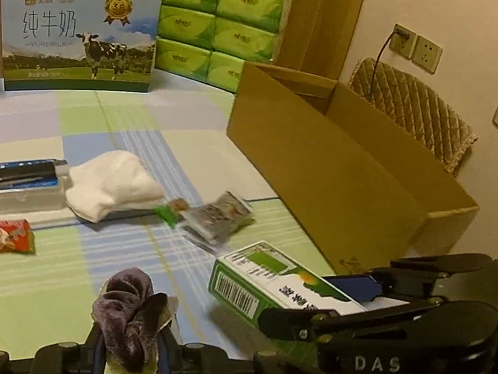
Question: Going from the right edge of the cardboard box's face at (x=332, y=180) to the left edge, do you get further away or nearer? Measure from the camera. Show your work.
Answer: Normal (right, down, forward): (-0.83, 0.09, -0.56)
Result: further away

